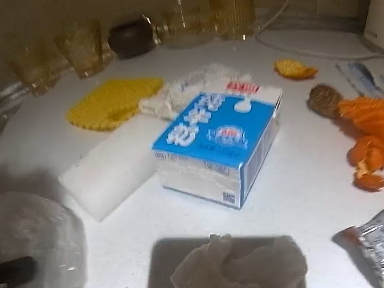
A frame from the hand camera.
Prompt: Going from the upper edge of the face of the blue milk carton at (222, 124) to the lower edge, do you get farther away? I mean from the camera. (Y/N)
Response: N

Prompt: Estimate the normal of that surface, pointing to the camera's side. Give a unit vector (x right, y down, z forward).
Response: [-0.13, -0.76, -0.63]

